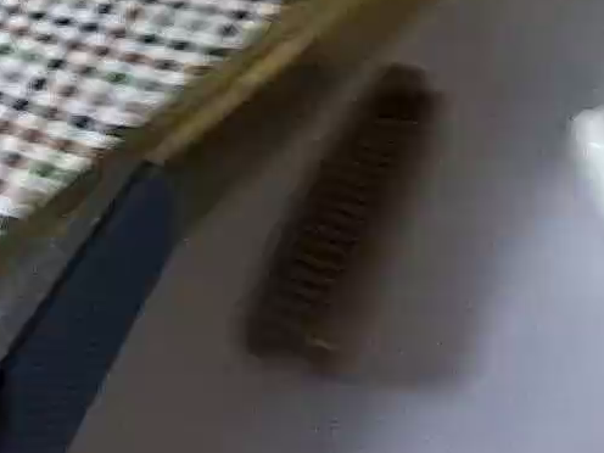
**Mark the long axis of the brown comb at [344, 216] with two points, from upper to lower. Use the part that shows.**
[412, 67] and [277, 365]

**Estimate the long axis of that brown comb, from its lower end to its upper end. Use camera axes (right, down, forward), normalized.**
[0.38, -0.77, 0.50]

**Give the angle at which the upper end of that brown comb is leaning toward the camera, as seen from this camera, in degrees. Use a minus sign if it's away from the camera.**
-34

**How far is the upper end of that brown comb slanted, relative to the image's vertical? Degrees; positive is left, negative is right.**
-24

